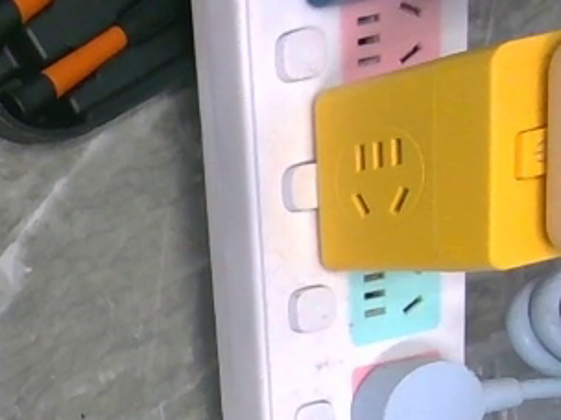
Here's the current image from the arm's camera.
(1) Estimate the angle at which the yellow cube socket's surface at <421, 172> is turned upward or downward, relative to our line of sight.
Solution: 7° downward
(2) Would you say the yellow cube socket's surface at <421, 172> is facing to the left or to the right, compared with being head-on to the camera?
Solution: To the left
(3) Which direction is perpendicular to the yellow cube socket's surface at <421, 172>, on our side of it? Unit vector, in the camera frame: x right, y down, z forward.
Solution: (-0.75, 0.12, -0.65)
